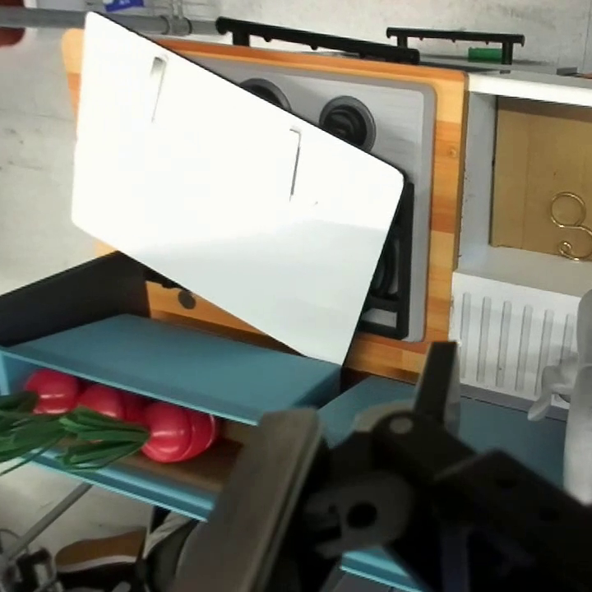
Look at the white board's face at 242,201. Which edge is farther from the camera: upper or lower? The lower edge.
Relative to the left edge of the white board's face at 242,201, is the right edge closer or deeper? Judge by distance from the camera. Closer.
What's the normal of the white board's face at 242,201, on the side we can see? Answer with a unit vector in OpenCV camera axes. [-0.60, 0.34, -0.73]
